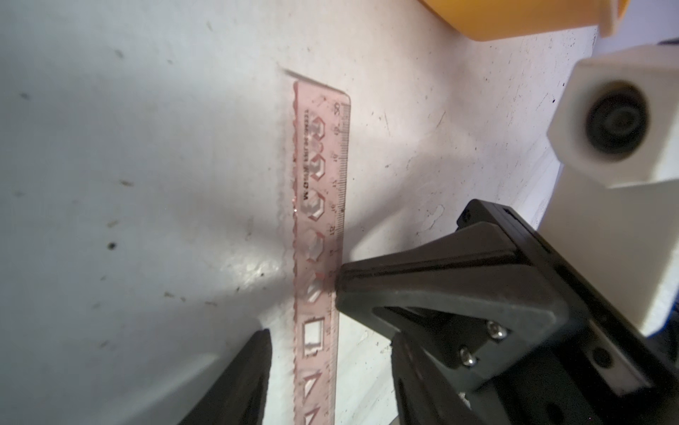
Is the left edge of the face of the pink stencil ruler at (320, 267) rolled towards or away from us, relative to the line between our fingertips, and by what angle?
40 degrees towards
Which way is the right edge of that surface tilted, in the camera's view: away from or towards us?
Away
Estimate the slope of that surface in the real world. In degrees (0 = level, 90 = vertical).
1 degree
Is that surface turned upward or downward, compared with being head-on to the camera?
Down
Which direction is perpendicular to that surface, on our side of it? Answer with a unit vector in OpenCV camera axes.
x=0.65, y=0.23, z=-0.72
